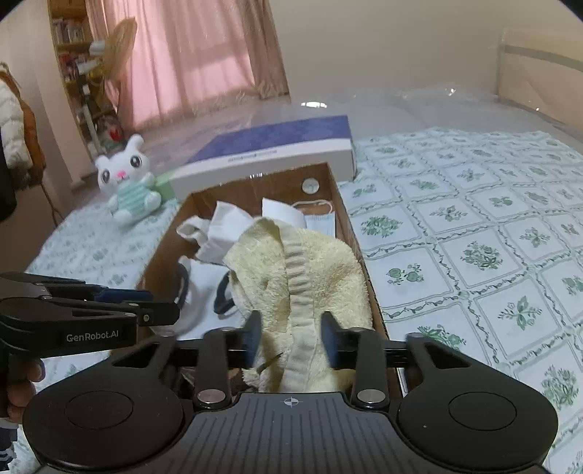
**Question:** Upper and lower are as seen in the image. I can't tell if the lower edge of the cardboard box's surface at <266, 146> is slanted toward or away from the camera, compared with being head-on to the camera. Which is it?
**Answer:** Toward the camera

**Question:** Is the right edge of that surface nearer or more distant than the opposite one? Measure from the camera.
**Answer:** Nearer

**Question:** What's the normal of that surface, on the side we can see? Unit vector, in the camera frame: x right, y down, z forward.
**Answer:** x=-0.20, y=-0.78, z=-0.60

